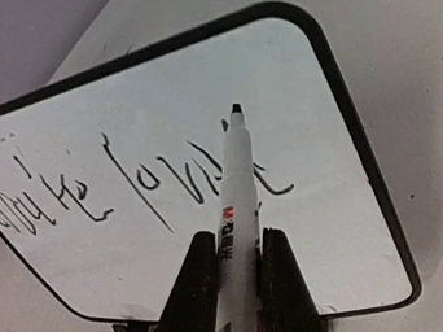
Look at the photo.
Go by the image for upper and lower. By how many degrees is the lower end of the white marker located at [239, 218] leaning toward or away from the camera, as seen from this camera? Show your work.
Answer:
Ends: lower [236, 331]; upper [241, 104]
Axis, upper to lower (right, down, forward): (-0.05, 0.58, -0.81)
Result: 52° toward.
